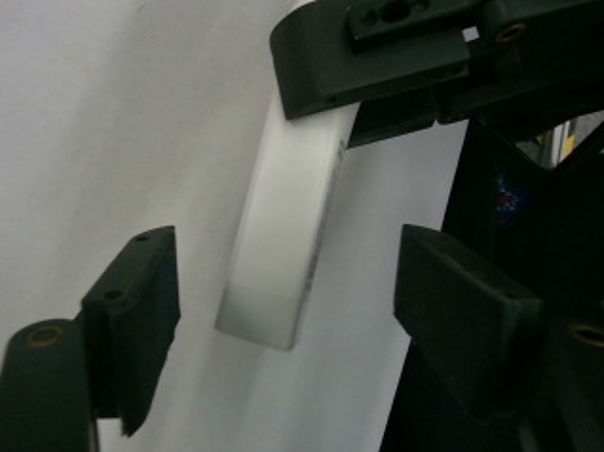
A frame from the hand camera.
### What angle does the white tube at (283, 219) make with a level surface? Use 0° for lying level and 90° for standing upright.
11 deg.

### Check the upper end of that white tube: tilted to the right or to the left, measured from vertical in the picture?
Right.

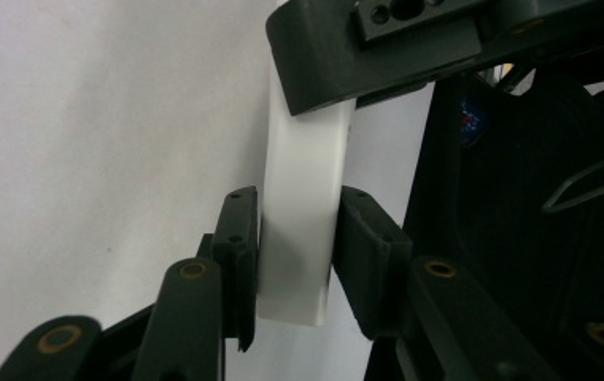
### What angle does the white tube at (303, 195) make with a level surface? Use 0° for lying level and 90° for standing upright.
17 deg.

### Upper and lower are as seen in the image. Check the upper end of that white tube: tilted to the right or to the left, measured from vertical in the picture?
Right.

